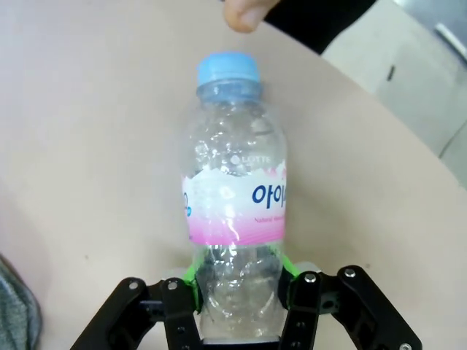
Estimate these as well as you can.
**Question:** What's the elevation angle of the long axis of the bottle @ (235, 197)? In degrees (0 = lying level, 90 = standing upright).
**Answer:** 4°

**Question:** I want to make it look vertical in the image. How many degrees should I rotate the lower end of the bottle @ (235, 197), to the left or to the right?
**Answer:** turn it to the left by 2°

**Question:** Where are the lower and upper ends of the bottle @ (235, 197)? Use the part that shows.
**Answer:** (239, 342) and (230, 52)

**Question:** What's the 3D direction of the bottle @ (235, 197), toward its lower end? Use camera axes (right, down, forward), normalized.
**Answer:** x=0.03, y=1.00, z=-0.09

